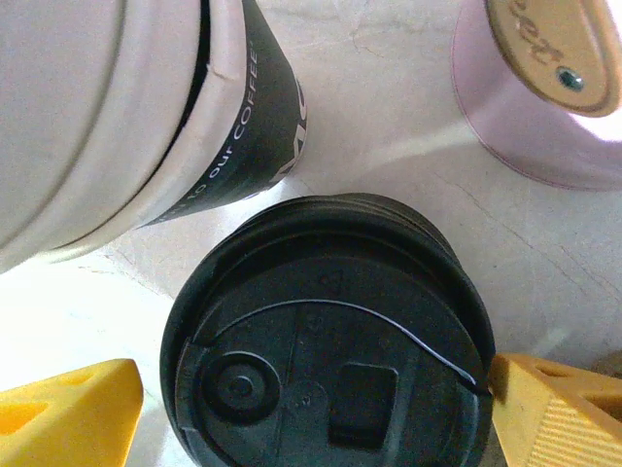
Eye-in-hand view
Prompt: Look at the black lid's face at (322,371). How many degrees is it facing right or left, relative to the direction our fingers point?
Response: 3° left

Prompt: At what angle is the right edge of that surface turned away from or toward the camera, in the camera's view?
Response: 2° toward the camera

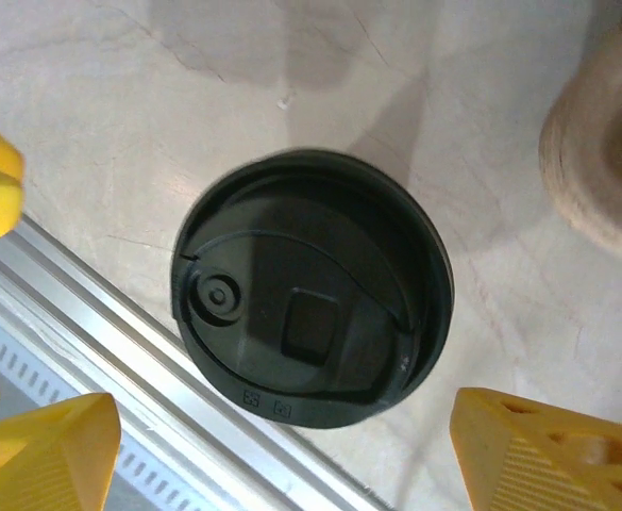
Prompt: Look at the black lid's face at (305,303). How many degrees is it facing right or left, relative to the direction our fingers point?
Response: 19° left

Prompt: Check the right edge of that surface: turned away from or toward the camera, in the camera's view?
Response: toward the camera

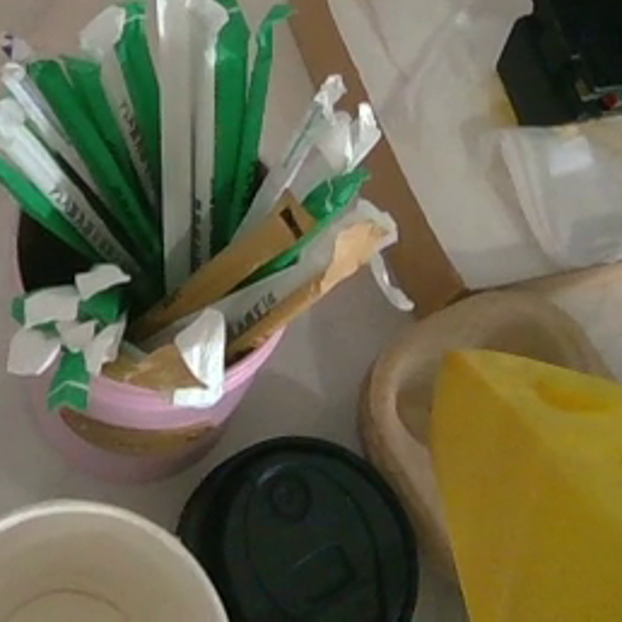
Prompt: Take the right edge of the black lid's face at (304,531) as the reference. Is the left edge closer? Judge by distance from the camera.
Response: yes

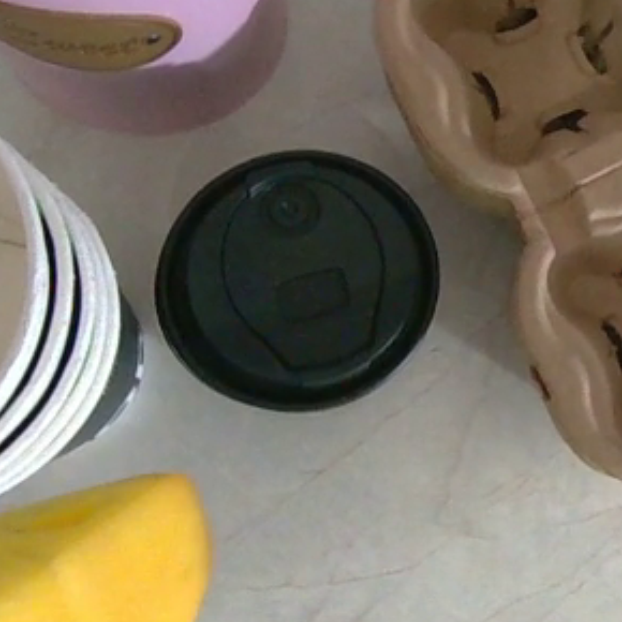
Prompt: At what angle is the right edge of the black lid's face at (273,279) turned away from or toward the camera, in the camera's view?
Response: 0°

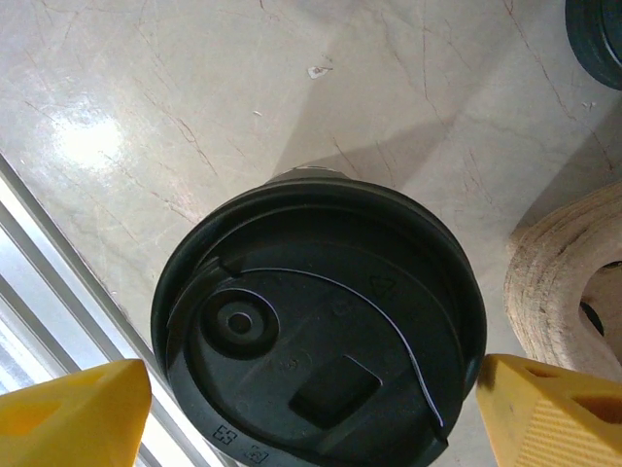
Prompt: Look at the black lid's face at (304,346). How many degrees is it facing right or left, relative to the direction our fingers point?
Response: 4° left

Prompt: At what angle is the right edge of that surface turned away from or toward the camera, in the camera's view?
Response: 6° toward the camera

